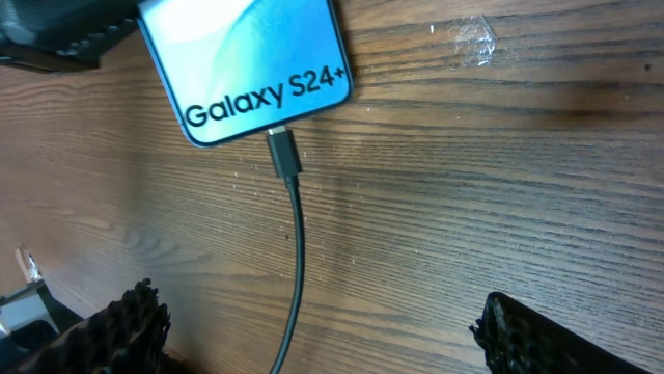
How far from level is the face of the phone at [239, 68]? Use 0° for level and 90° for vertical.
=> 41°
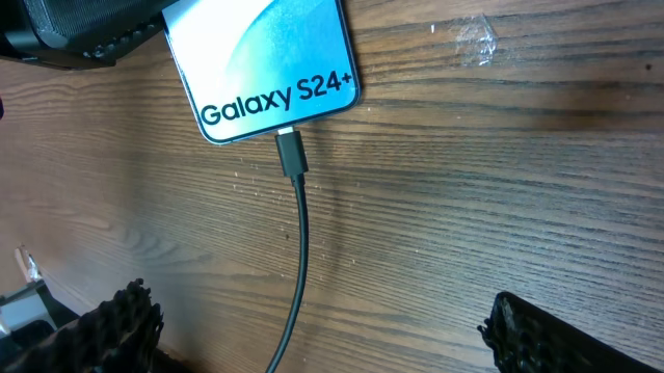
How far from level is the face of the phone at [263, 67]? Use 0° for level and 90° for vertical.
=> 35°
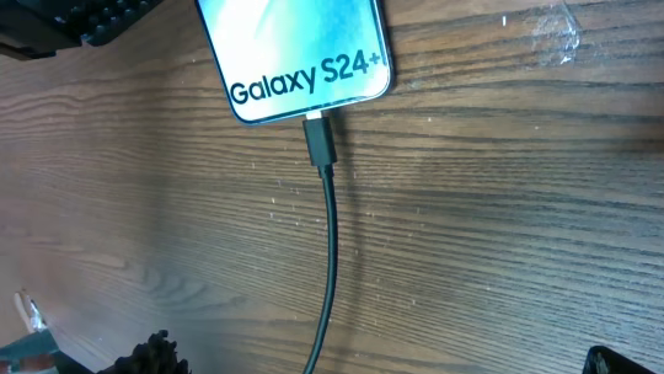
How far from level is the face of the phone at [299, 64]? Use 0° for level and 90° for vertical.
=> 9°
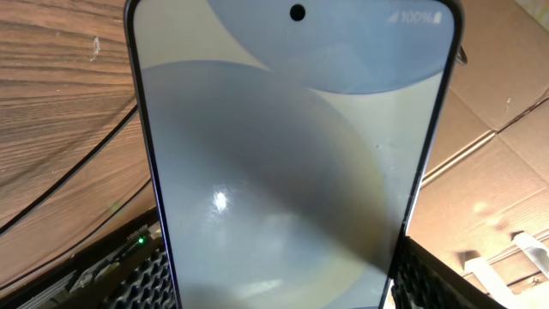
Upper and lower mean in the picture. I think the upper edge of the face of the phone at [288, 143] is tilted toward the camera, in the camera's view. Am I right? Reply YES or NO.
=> YES
